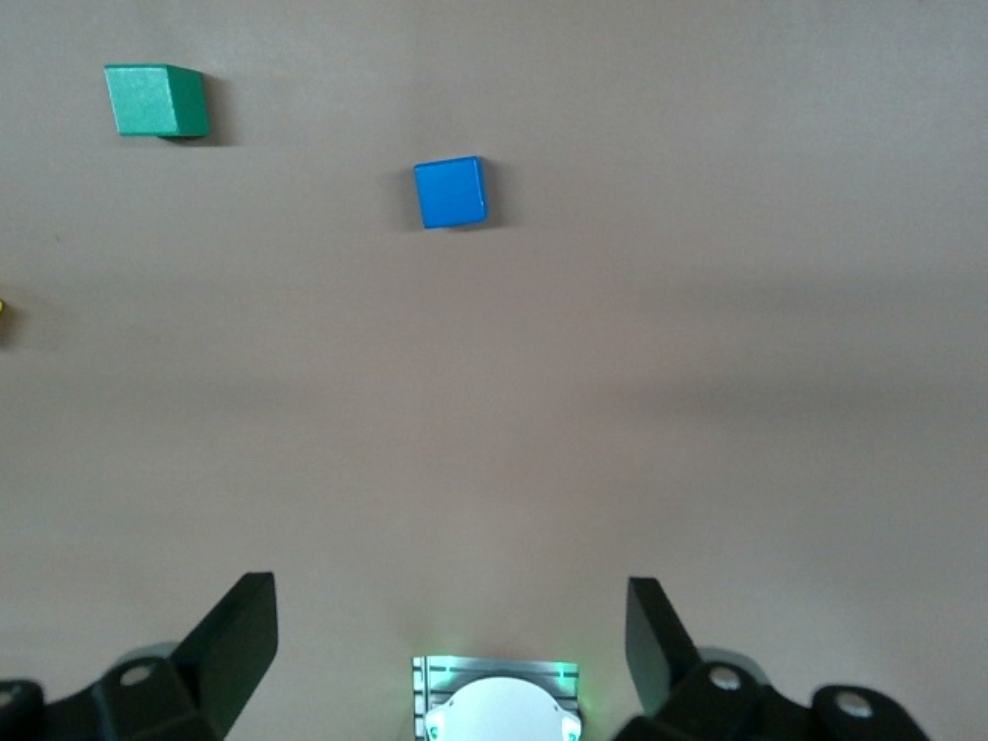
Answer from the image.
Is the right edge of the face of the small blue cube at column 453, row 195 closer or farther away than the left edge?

Closer.

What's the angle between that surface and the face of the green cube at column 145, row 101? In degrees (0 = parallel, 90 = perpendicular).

3°.

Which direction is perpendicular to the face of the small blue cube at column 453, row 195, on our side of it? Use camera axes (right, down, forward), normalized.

(-0.10, 0.33, -0.94)

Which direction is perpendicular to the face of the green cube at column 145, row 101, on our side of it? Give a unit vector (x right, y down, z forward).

(-0.04, 0.33, -0.94)

